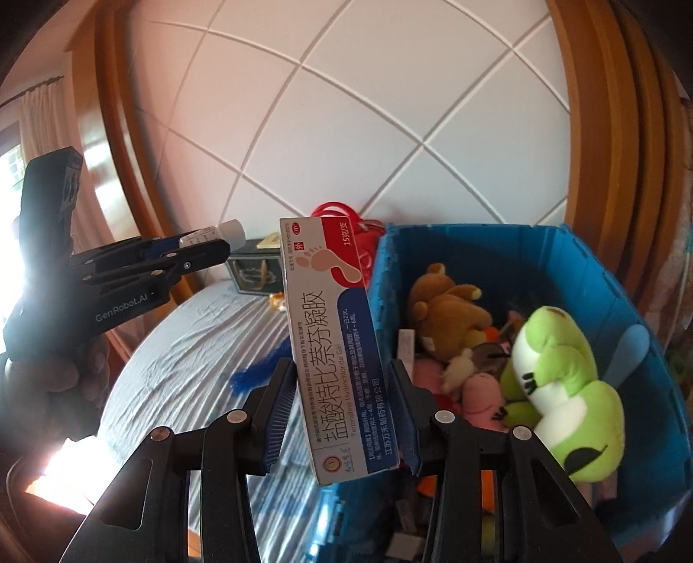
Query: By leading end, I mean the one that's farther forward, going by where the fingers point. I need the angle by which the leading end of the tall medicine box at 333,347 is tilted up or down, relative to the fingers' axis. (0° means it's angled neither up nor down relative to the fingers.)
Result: 53° up
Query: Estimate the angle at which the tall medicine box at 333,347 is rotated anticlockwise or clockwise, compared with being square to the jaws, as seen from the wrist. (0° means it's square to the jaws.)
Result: 12° anticlockwise
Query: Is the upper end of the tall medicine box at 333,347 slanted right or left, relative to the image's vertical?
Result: Left
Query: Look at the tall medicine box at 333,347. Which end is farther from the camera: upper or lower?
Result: Upper
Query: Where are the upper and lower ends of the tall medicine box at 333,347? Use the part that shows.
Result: 313,212 and 356,480
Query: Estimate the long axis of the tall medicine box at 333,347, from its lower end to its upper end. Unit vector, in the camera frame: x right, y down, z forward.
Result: [-0.17, -0.89, 0.42]
